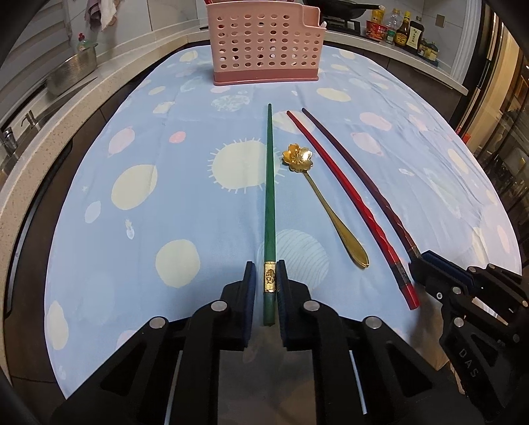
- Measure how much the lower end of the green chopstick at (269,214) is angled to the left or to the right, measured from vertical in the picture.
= 0 degrees
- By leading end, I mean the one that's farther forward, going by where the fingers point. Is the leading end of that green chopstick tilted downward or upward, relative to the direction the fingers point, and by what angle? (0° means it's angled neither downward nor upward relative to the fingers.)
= 43 degrees upward
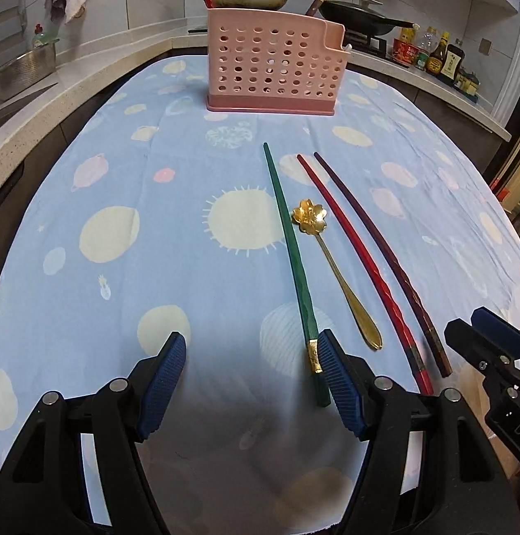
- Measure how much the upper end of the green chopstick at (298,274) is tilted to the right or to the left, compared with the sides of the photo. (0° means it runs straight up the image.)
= 12 degrees to the left
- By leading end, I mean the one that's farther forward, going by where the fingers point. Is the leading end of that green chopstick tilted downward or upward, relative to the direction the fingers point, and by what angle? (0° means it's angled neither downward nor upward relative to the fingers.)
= 44 degrees upward
